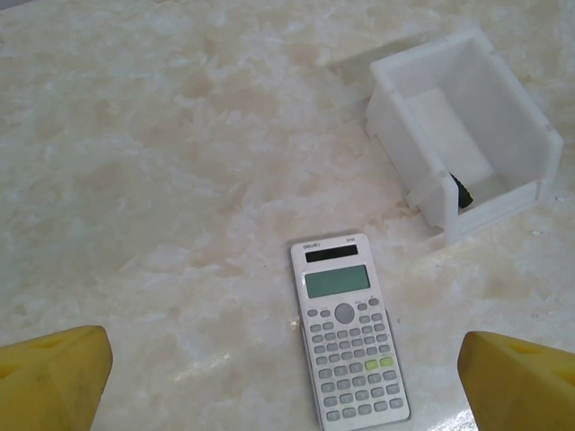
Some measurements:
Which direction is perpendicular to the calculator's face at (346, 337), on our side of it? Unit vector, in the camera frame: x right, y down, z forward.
[0.02, -0.30, -0.95]
